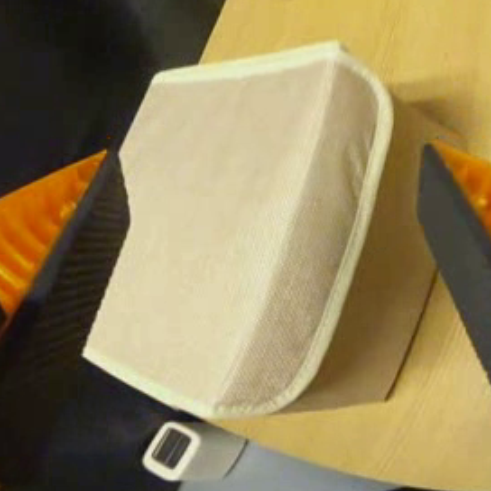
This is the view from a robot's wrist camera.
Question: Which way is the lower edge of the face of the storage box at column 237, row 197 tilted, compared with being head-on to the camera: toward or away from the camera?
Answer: toward

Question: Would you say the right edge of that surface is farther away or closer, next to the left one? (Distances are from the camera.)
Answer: closer

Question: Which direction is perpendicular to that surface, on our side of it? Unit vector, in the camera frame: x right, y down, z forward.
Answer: x=-0.71, y=-0.21, z=-0.68

